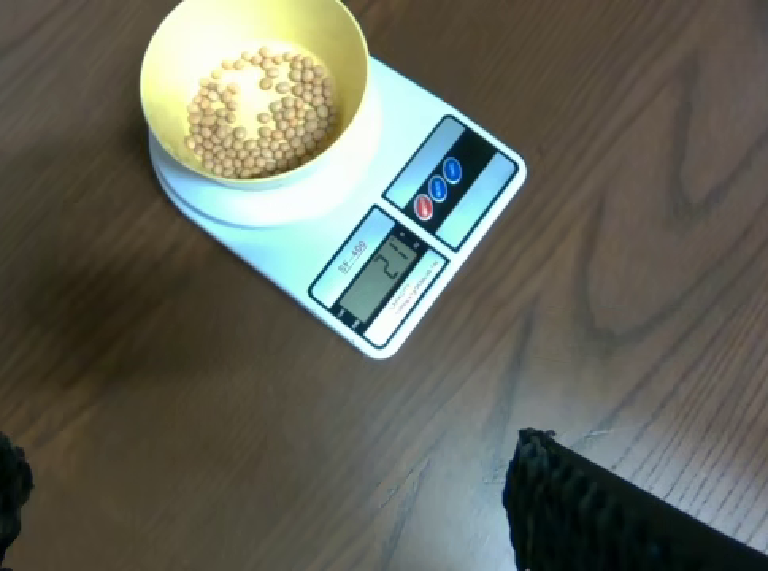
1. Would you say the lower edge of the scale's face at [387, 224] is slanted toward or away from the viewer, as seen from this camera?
toward
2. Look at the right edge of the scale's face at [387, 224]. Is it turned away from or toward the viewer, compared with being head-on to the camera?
away
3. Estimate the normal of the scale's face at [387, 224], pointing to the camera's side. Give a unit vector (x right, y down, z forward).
x=0.17, y=-0.15, z=-0.97
